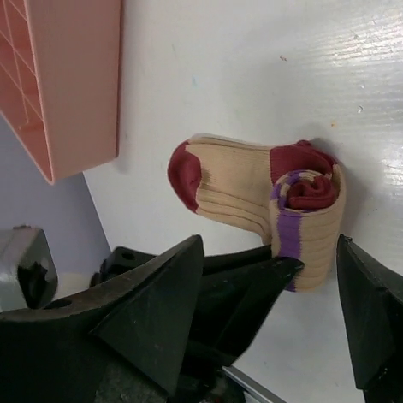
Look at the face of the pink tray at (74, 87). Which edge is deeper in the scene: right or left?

the right edge

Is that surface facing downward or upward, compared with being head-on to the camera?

downward

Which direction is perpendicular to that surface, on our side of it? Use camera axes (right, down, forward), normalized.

[0.72, 0.61, -0.32]

